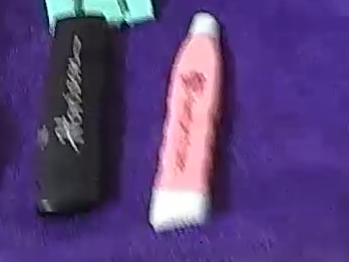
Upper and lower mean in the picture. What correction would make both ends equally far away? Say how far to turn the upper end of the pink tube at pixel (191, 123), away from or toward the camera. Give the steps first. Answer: Ends: upper (205, 13); lower (179, 233)
Axis, lower to upper (right, down, forward): (0.11, -0.82, 0.57)
Result: Turn it 37 degrees toward the camera
